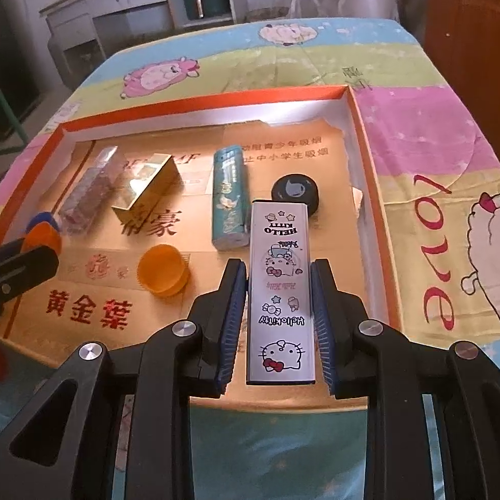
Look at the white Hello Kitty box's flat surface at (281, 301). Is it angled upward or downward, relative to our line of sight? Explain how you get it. Normal (right, down, forward): x=-0.01, y=-0.42, z=-0.91
Result: up
